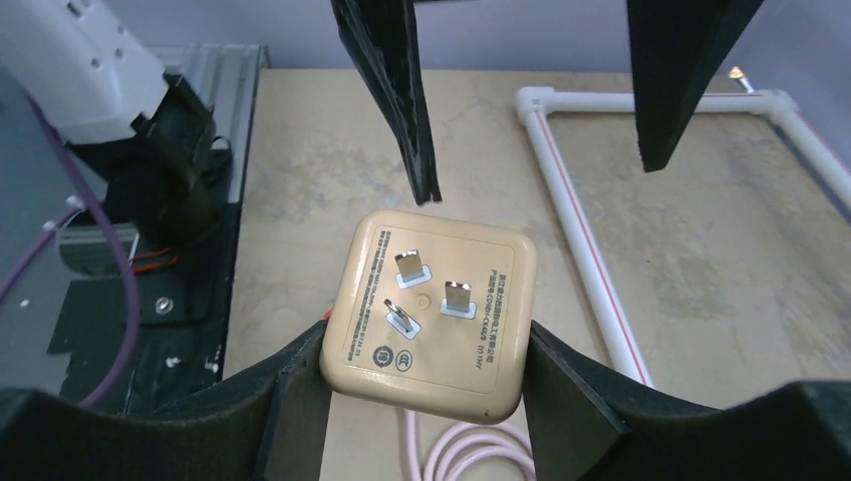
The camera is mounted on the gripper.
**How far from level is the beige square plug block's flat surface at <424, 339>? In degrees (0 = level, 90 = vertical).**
13°.

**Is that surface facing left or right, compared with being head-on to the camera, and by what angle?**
4° left.

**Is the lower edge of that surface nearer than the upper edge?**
Yes.

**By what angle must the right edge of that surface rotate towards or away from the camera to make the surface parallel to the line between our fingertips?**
Turn it 3° away from the camera.

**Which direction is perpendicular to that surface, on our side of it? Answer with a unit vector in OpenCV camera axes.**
[-0.06, -0.42, -0.91]

